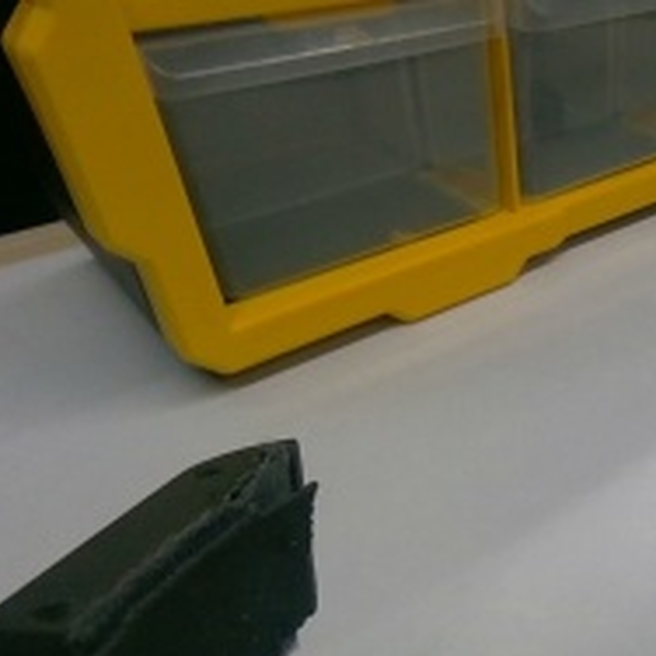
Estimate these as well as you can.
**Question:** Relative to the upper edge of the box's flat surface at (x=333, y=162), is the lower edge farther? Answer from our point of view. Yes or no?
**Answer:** yes

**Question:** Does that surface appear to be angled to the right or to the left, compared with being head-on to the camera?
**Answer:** to the right

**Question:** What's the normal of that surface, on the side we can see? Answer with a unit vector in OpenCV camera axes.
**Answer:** (0.46, 0.42, -0.78)

